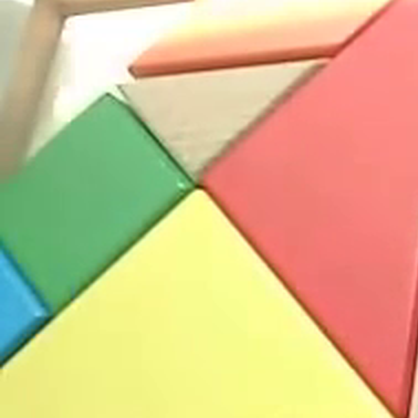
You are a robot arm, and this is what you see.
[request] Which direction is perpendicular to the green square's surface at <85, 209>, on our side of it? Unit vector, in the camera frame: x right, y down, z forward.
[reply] [-0.59, -0.43, -0.69]
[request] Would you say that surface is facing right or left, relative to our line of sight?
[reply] Left
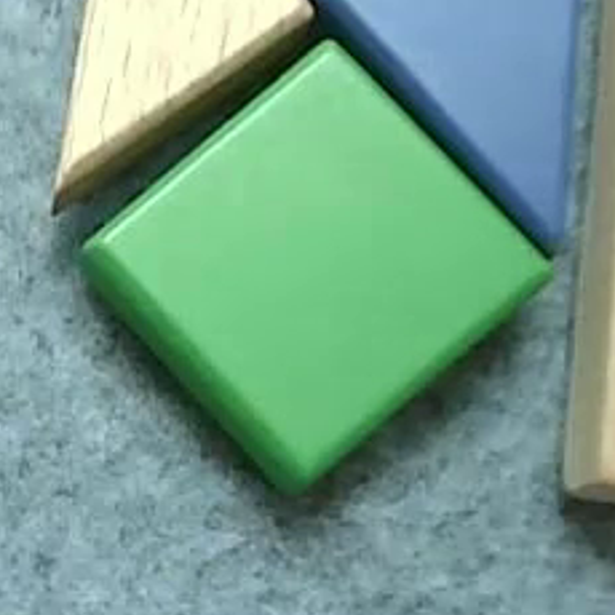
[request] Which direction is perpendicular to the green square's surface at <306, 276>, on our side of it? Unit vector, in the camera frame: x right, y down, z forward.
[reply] [0.22, -0.34, -0.92]
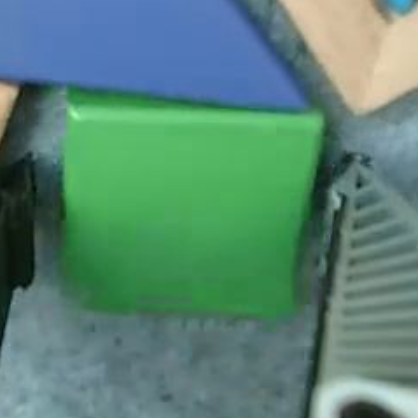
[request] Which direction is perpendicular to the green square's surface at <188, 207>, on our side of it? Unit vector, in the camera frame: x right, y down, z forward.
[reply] [0.10, 0.55, -0.83]
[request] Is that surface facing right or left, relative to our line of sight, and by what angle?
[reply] 5° right
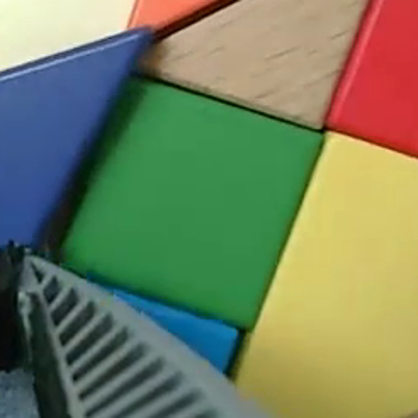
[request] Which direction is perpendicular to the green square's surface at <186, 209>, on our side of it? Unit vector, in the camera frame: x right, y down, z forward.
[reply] [0.07, 0.19, -0.98]
